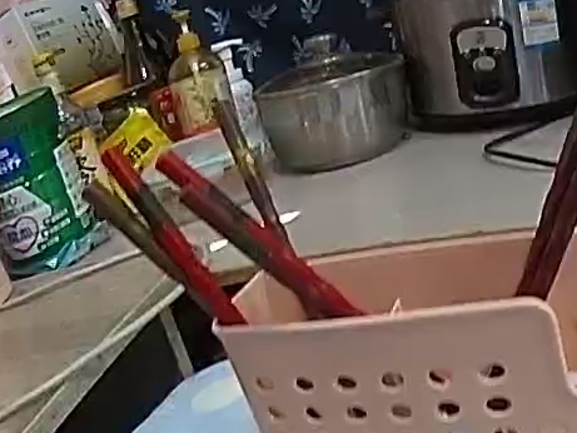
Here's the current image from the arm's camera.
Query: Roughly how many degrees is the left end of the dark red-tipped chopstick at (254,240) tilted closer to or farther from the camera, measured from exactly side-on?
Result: Closer to the camera by 14 degrees
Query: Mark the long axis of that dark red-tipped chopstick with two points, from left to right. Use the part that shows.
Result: (155,158) and (353,324)
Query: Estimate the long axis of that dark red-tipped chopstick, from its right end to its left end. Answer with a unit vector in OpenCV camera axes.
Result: x=-0.72, y=-0.64, z=-0.26
